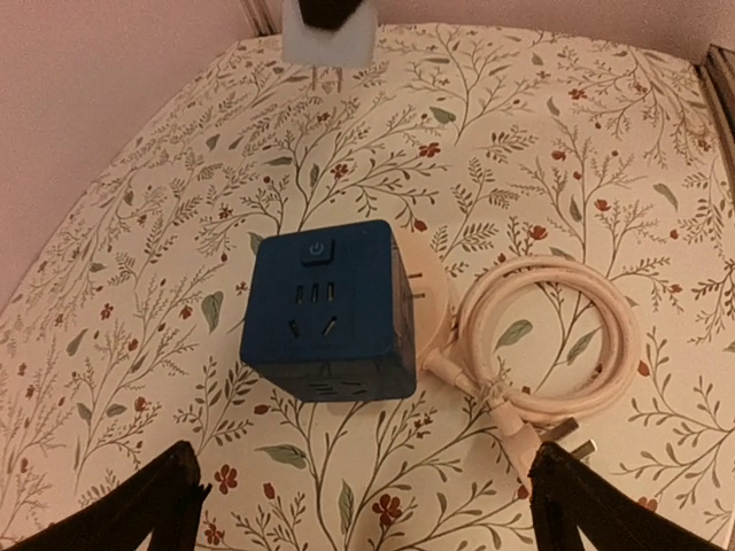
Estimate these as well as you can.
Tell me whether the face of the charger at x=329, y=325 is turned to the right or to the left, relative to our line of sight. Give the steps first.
Normal (right, down, forward): [-0.23, -0.51, -0.83]
Result: left
